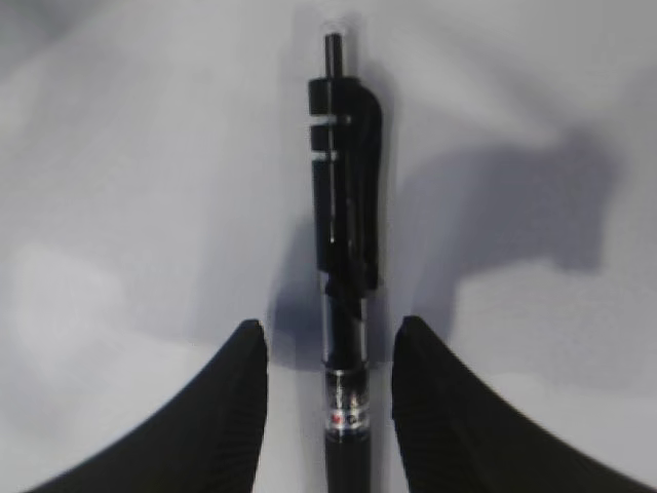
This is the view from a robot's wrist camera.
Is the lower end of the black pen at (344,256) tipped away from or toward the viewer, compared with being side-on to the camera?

away from the viewer

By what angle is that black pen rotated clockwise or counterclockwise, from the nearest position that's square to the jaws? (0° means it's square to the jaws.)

1° counterclockwise

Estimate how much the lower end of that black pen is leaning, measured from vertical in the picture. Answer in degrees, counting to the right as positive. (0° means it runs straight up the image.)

0

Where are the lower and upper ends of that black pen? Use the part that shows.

(346,492) and (343,33)

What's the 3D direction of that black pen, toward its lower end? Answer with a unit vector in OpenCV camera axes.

[0.01, 0.97, 0.25]

